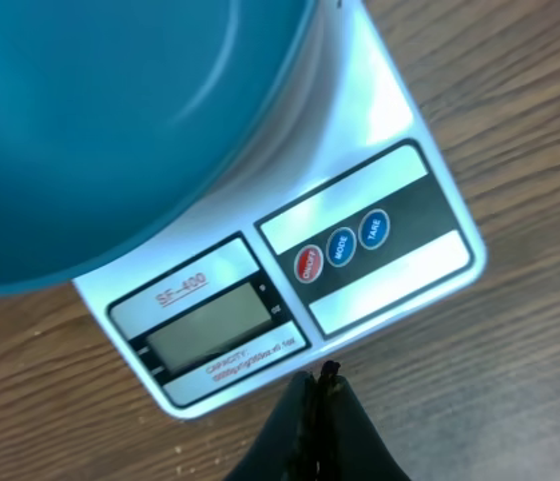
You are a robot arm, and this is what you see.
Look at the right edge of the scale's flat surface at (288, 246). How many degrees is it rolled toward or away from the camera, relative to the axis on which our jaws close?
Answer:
Toward by 2 degrees.
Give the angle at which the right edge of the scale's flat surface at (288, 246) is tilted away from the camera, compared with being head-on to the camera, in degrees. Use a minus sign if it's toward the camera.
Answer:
-7
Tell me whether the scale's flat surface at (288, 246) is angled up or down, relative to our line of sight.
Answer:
Down.
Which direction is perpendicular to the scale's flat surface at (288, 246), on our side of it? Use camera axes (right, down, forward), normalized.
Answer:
x=-0.14, y=0.23, z=-0.96
